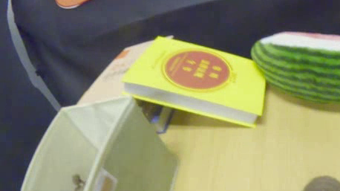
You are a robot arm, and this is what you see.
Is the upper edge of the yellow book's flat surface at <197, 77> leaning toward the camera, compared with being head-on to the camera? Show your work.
Normal (right, down, forward): (0.07, -0.70, -0.71)
Result: Nope
